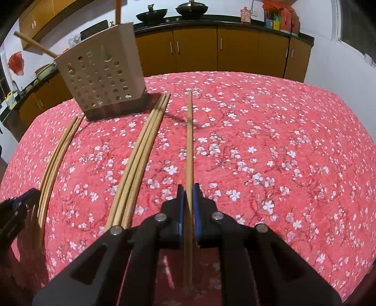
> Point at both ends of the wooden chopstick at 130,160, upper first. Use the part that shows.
163,93 and 107,231
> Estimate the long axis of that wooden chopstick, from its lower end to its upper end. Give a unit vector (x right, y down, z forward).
[0.14, -0.79, 0.60]
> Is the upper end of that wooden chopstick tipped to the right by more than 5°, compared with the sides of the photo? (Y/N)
Y
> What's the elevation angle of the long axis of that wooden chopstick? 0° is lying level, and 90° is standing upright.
0°.
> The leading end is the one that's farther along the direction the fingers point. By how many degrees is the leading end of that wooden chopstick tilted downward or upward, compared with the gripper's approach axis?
38° up.
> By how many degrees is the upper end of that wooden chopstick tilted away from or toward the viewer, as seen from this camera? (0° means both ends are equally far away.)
36° away.
